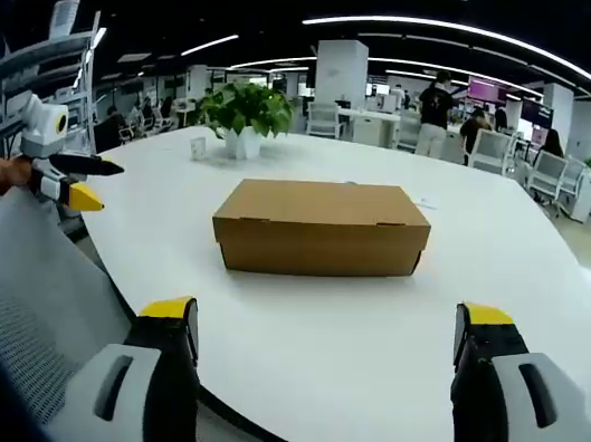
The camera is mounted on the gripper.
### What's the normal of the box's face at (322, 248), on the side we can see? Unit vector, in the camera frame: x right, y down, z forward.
x=-0.09, y=0.53, z=-0.84

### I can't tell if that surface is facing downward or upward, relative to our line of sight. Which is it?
down

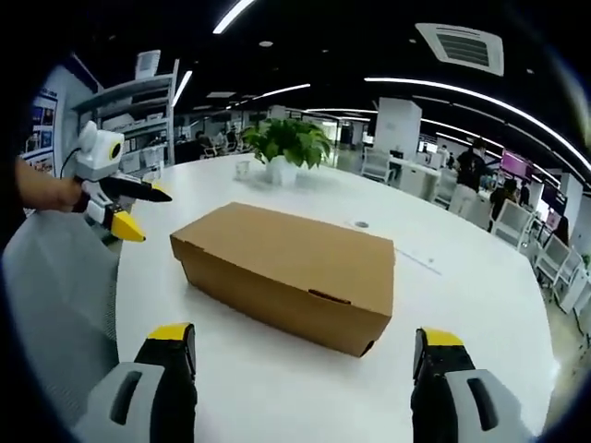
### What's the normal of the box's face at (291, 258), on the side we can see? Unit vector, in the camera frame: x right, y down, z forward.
x=0.06, y=-0.90, z=-0.43

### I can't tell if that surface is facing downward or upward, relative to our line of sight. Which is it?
up

